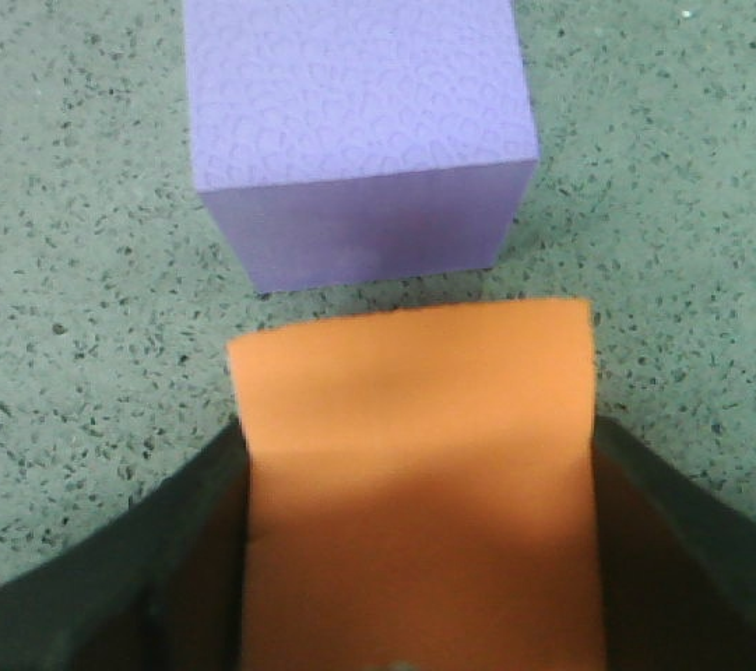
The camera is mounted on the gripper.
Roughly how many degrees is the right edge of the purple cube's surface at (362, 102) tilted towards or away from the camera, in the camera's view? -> 3° towards
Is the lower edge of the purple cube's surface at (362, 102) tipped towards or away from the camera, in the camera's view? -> towards
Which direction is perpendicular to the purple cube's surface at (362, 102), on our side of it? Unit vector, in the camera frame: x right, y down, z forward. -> (-0.04, -0.23, -0.97)
